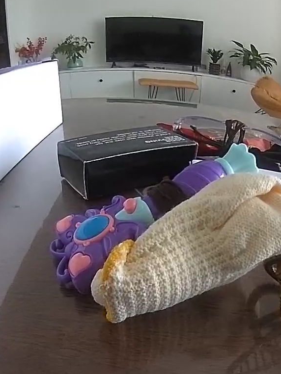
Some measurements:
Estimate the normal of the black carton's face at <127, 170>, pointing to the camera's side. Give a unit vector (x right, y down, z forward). [0.51, 0.39, -0.77]
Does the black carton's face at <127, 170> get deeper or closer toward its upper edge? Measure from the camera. Closer.
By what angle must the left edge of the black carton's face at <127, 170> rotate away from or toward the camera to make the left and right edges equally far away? Turn it 30 degrees away from the camera.
